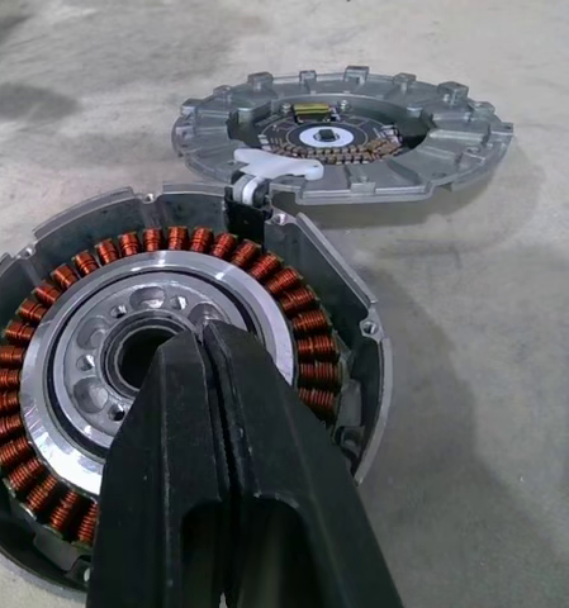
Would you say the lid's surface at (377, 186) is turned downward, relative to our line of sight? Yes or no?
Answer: No.
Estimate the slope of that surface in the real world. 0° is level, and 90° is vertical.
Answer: 10 degrees.
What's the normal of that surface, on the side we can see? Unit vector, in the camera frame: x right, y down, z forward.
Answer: x=0.06, y=-0.68, z=-0.73
